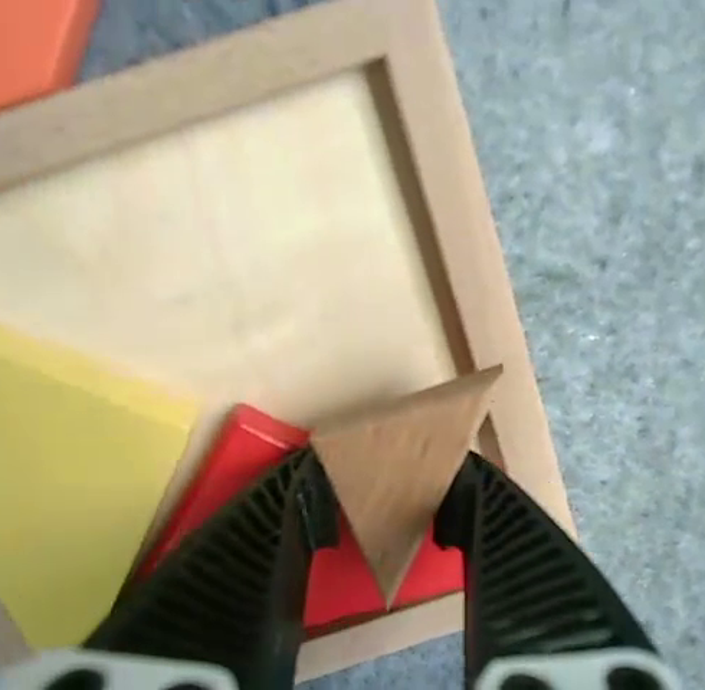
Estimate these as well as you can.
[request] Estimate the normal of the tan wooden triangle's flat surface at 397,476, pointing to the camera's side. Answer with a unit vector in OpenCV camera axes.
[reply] x=-0.14, y=0.24, z=-0.96
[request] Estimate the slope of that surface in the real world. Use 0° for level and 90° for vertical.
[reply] 11 deg
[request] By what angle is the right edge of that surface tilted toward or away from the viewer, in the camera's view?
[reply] 5 deg toward
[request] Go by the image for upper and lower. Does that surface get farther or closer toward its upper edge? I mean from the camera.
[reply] closer
